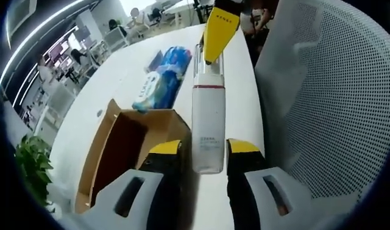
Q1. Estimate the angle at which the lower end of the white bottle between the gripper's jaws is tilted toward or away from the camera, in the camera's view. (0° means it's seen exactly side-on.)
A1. 1° away from the camera.

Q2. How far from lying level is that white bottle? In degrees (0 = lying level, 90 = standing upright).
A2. 34°.

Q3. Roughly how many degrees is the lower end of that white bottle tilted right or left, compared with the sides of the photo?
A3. 0°.

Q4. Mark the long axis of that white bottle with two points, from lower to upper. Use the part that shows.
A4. (207, 173) and (207, 45)

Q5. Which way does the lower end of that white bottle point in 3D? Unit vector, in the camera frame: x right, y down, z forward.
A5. [0.00, 1.00, 0.05]

